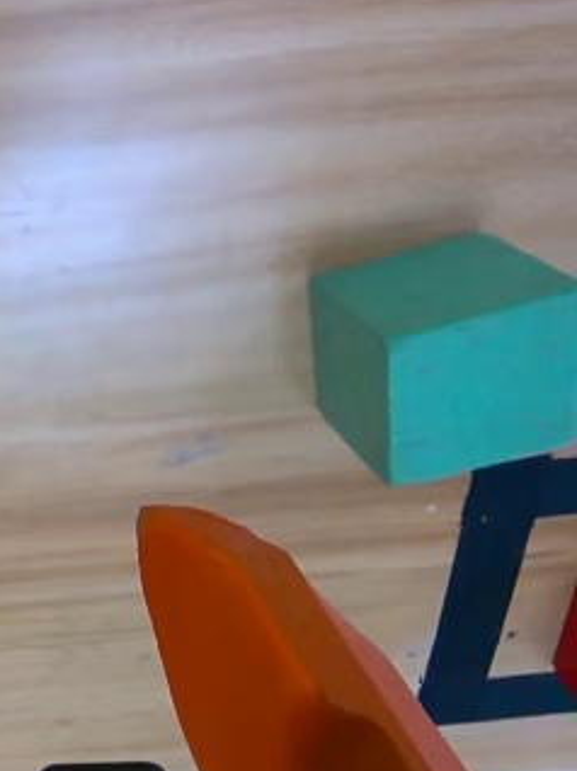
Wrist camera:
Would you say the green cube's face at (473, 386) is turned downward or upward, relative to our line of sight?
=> down
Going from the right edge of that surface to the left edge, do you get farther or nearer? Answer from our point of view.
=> nearer
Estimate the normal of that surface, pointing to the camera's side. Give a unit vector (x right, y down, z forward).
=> (0.36, 0.42, -0.83)
